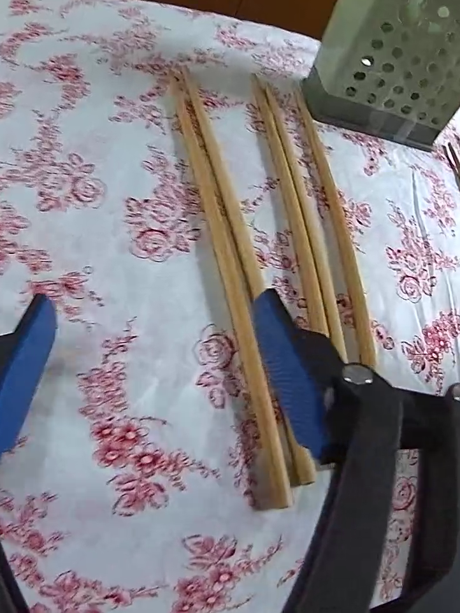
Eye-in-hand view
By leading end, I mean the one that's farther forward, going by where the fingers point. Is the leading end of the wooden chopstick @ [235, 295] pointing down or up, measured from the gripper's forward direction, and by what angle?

36° up

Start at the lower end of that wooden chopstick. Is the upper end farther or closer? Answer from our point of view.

farther

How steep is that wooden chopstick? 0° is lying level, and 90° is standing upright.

0°

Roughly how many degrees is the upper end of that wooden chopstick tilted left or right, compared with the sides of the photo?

15° left

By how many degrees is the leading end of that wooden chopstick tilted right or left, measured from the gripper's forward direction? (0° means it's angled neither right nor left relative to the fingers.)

10° left

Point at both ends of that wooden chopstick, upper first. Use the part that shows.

[174, 82] and [284, 507]

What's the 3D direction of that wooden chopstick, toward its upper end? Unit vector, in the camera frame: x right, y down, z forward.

[-0.23, -0.91, 0.34]

